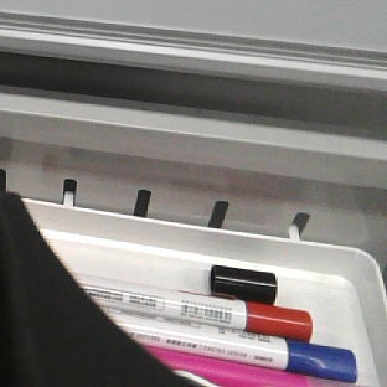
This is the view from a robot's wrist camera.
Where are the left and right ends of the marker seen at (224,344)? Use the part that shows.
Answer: (109,322) and (356,366)
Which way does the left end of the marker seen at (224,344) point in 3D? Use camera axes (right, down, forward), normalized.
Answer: x=-0.99, y=-0.10, z=-0.12
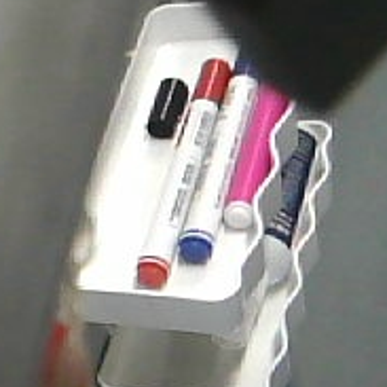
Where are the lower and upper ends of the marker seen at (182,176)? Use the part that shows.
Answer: (147,287) and (218,59)
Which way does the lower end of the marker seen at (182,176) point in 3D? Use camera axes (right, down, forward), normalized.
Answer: x=-0.20, y=0.76, z=-0.62
